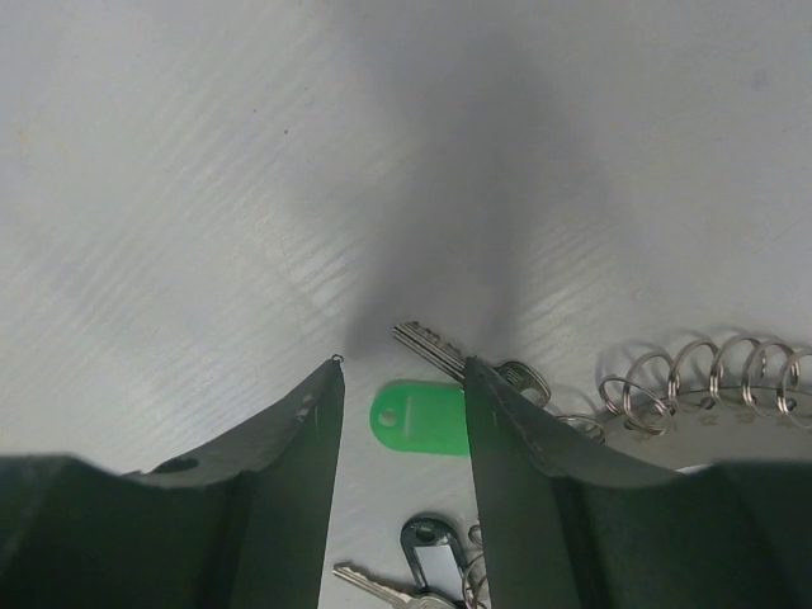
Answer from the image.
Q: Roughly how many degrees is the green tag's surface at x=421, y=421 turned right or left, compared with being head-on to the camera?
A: 3° left
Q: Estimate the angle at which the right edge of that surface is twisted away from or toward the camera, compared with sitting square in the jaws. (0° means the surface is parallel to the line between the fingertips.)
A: 4° toward
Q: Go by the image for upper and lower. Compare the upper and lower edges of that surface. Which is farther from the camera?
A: lower
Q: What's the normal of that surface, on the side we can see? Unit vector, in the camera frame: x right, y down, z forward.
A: (-0.07, 0.24, -0.97)
